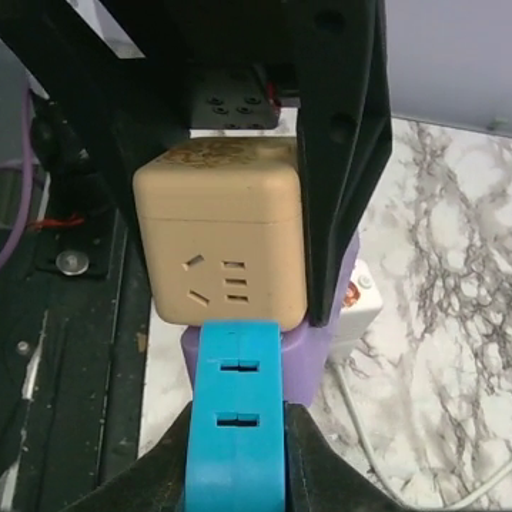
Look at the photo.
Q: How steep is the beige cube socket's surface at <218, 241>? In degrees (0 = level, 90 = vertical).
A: 67°
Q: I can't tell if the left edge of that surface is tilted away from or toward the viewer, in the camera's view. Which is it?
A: away
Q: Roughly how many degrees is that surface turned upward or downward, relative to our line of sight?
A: down by 23°
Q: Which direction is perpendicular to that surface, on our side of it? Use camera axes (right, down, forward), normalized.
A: [-0.25, 0.38, -0.89]
